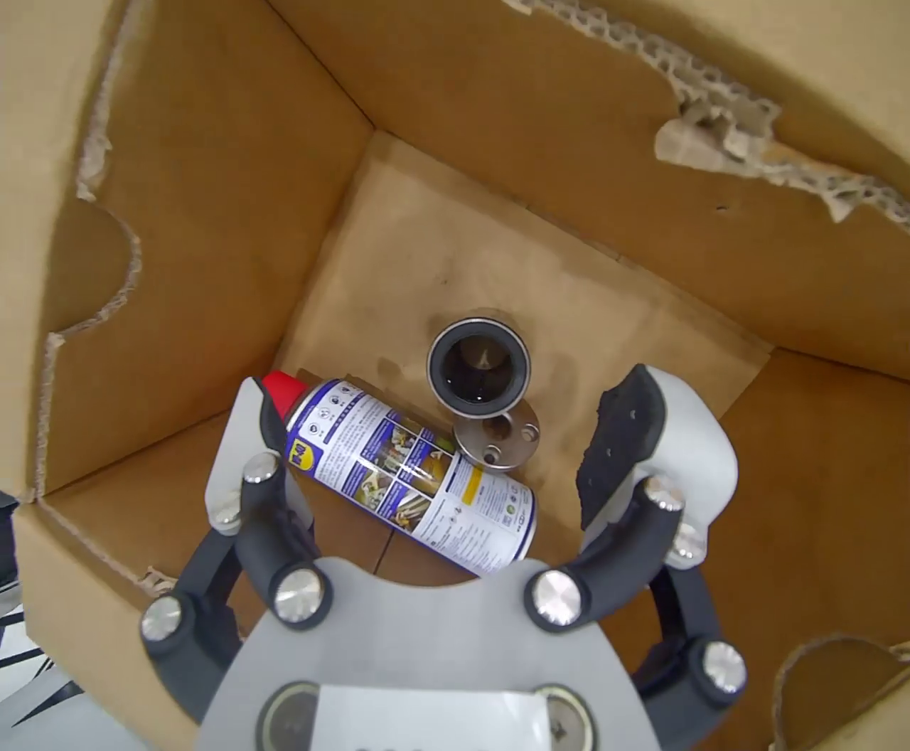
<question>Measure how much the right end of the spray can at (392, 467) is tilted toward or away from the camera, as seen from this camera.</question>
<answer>toward the camera by 2 degrees</answer>
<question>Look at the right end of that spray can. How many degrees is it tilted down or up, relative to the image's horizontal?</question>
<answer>down by 32 degrees</answer>
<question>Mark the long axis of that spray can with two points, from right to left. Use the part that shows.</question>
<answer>(528, 549) and (260, 383)</answer>
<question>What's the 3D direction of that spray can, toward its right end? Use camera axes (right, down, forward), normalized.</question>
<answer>x=0.86, y=0.52, z=-0.01</answer>
